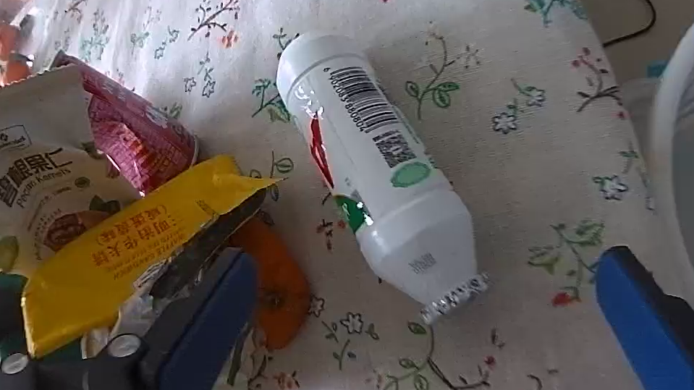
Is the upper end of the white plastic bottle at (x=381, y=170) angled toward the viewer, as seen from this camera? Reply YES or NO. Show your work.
Ends: upper (x=301, y=34); lower (x=465, y=303)
Axis, lower to upper (right, down, forward): (-0.46, -0.82, 0.34)
Result: NO
